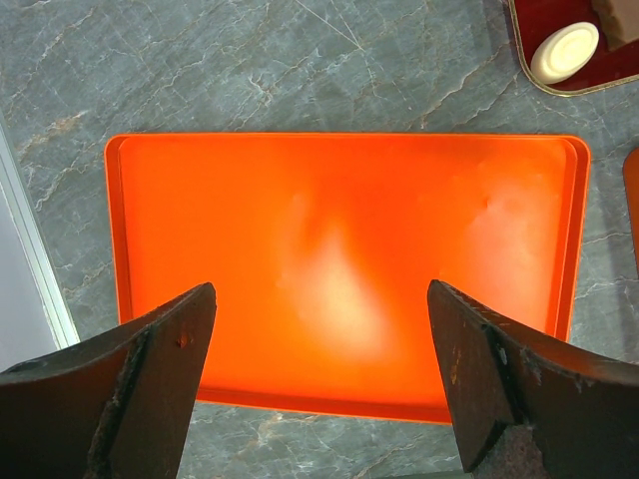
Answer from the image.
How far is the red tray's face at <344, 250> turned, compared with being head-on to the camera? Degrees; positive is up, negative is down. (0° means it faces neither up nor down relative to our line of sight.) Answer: -12
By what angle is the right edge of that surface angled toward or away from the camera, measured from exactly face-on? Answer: 5° toward
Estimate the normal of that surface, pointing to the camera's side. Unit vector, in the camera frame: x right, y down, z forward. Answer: [-0.14, 0.17, -0.97]
